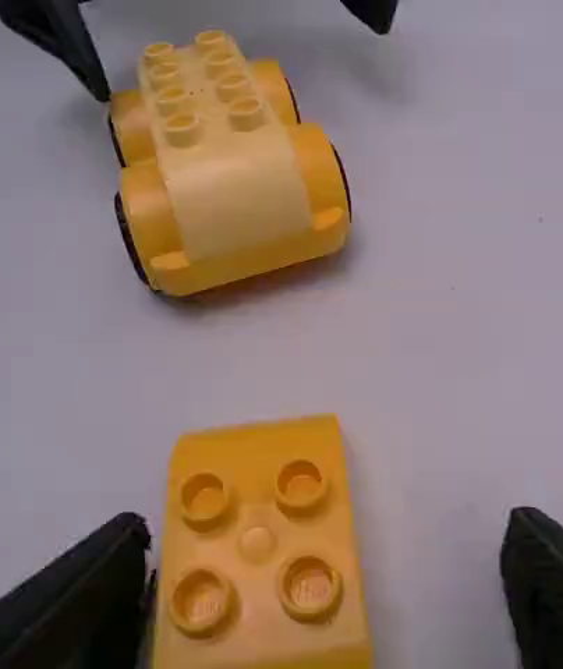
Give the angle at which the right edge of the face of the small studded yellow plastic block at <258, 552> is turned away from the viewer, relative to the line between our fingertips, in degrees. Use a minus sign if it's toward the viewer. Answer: -3
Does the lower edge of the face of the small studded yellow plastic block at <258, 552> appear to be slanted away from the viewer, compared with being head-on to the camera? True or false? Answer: False.
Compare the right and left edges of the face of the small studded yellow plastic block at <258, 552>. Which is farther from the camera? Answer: Left.
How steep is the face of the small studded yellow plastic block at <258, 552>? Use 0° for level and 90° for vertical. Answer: 1°.
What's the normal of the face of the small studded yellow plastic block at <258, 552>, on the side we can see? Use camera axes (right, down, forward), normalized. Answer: [-0.13, -0.66, -0.74]
